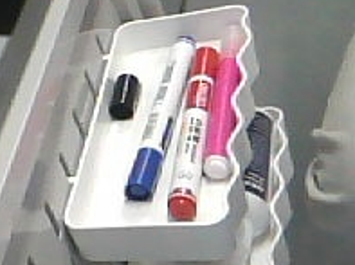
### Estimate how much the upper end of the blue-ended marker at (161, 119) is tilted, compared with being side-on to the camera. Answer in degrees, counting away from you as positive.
48

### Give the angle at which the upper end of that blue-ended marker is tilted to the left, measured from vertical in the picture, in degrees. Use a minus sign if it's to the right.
-18

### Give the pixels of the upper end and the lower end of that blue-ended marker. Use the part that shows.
(188, 36) and (135, 201)

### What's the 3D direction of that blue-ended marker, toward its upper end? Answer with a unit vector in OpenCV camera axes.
x=0.19, y=-0.66, z=0.73

